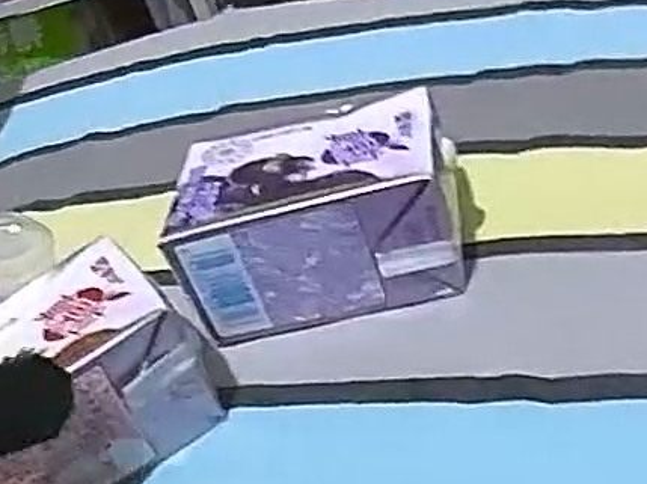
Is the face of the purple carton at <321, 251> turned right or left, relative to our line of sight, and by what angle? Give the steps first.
Normal (right, down, forward): [-0.05, 0.55, -0.83]
Result: left by 3 degrees
